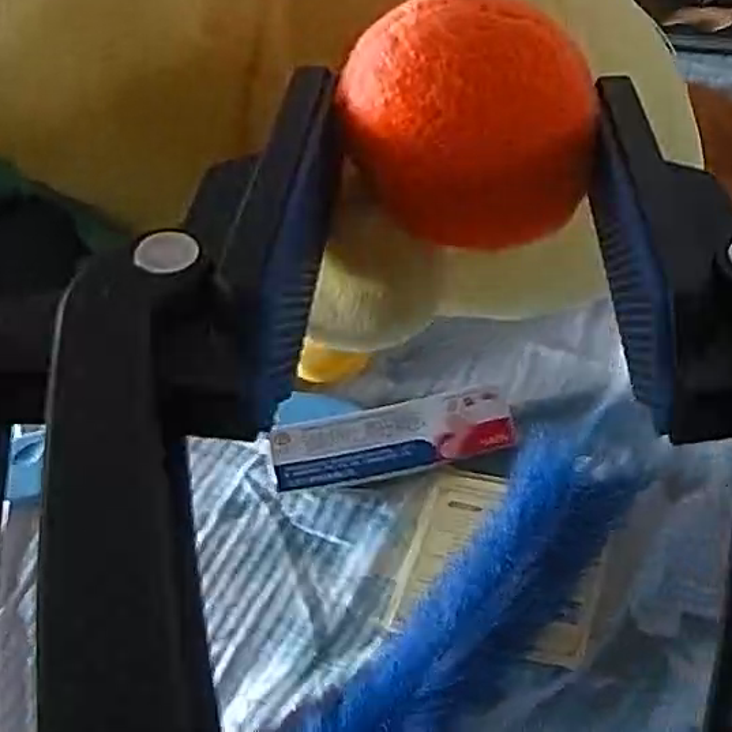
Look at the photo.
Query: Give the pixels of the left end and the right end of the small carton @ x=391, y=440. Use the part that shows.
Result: x=270, y=463 and x=510, y=410
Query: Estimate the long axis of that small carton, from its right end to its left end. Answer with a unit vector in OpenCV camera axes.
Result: (-0.97, 0.23, 0.03)
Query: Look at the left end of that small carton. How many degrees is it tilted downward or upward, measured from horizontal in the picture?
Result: 12° down
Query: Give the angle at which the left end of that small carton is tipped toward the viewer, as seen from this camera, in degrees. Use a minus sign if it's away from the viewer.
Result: -1
